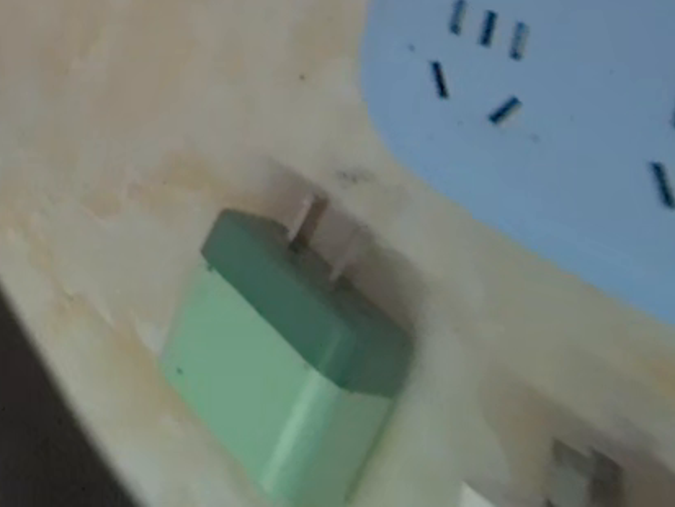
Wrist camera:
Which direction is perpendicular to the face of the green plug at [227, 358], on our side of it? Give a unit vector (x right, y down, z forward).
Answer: [-0.56, -0.05, -0.83]
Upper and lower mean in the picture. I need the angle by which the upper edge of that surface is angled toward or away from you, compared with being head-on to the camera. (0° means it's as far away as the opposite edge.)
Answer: 1° away from me
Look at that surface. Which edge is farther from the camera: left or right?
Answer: the left edge
